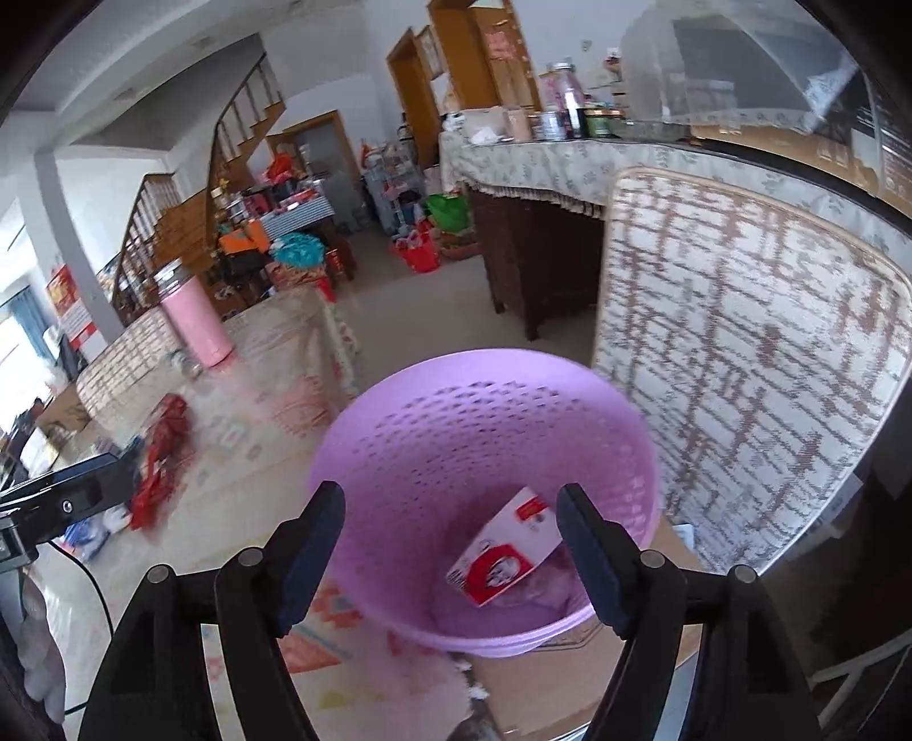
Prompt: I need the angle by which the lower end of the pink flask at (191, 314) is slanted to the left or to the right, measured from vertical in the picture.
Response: 29° to the right

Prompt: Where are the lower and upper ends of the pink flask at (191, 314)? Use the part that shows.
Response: (220, 361) and (166, 265)

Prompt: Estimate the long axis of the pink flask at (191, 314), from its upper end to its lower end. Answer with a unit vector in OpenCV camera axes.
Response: (0.26, 0.79, 0.55)

